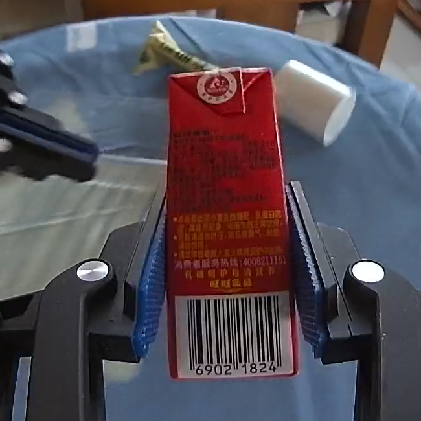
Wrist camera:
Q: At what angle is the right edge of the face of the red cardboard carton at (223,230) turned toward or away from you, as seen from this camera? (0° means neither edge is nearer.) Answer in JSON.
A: {"direction": "toward", "degrees": 3}
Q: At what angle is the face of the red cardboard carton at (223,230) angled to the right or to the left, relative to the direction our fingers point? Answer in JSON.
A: {"direction": "left", "degrees": 4}
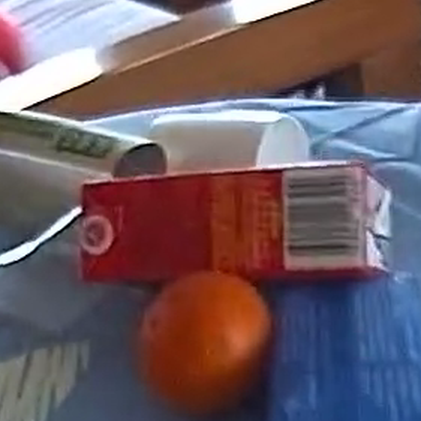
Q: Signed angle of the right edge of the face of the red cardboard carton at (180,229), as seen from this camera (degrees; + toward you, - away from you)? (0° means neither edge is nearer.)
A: 26
